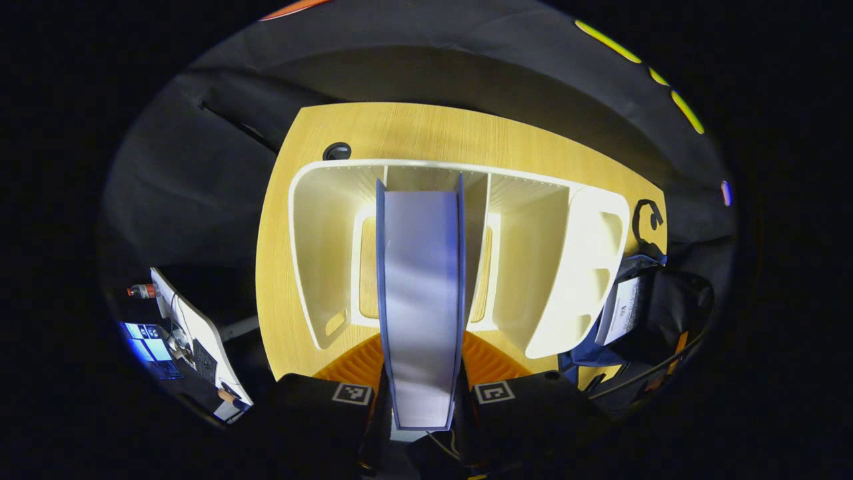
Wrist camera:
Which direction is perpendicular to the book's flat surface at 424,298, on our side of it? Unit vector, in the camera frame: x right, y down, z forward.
(0.02, -0.02, -1.00)
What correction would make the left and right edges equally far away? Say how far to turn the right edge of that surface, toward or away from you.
0 degrees
